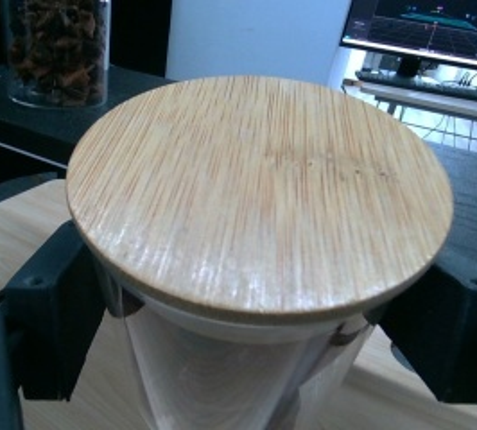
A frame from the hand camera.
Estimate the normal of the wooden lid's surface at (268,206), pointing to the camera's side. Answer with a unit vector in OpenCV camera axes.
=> [0.11, -0.69, -0.72]
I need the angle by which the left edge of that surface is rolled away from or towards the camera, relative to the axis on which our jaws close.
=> 2 degrees towards the camera
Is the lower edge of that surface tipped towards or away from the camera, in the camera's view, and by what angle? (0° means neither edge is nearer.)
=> 46 degrees towards the camera
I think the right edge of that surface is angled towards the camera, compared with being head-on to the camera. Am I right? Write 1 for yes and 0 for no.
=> 0
